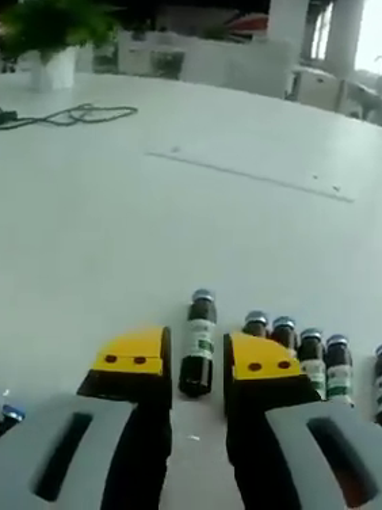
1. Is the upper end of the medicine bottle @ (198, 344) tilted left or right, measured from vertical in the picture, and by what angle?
5 degrees right
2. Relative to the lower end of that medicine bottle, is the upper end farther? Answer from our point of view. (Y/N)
Y
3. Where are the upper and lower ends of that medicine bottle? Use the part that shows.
(203, 289) and (193, 398)
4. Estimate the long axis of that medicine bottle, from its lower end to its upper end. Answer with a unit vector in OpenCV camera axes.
x=0.11, y=-0.70, z=0.71
